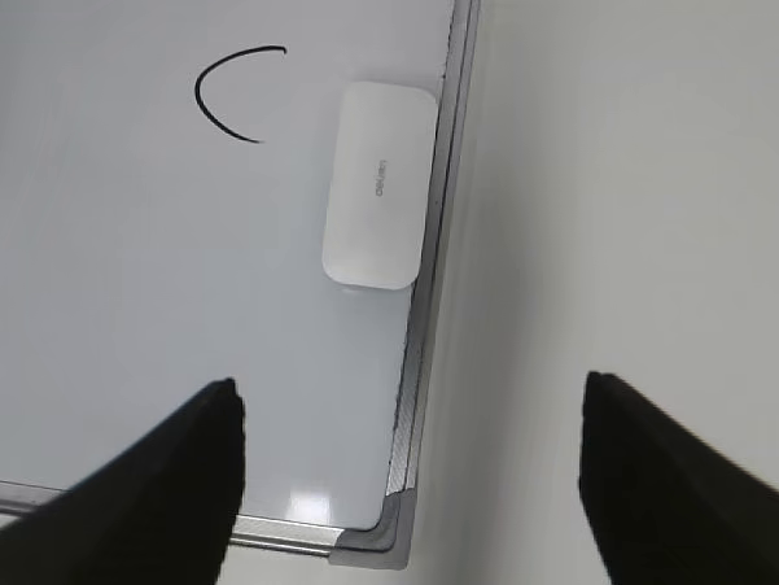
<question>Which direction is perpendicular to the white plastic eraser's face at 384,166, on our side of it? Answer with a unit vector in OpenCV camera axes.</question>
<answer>(-0.07, -0.23, -0.97)</answer>
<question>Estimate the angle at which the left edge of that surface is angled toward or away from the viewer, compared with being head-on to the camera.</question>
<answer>Away by 4°.</answer>
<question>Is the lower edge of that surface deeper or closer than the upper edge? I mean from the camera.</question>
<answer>Closer.</answer>
